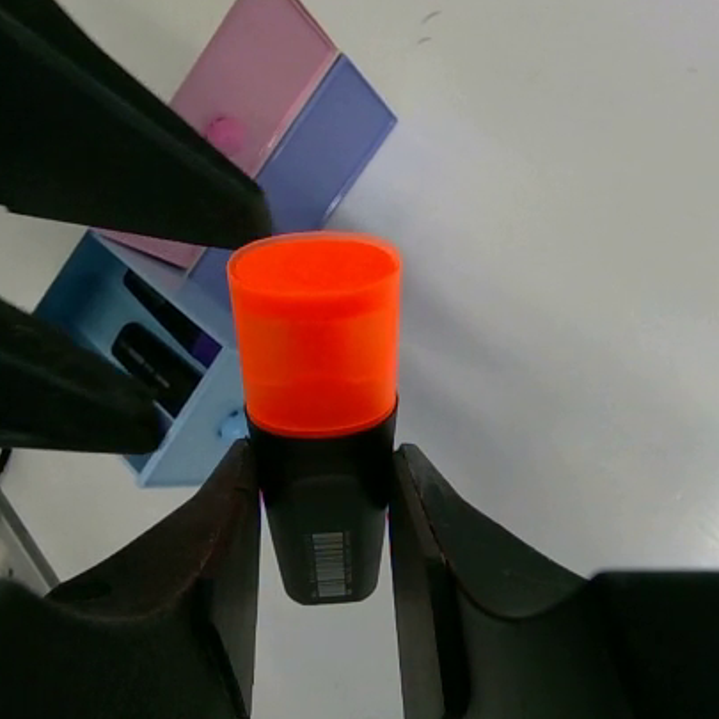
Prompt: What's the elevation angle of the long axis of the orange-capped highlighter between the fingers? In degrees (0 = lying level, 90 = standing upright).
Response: 43°

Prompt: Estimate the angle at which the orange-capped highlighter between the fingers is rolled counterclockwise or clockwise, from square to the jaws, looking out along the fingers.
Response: 0°

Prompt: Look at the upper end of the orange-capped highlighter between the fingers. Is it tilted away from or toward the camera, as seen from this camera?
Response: toward the camera

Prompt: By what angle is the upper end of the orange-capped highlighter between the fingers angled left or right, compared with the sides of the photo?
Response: 1° left

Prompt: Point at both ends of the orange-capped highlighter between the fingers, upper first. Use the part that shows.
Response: (315,231) and (322,602)

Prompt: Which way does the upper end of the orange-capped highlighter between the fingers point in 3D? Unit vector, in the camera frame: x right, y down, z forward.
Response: [0.02, -0.76, -0.65]

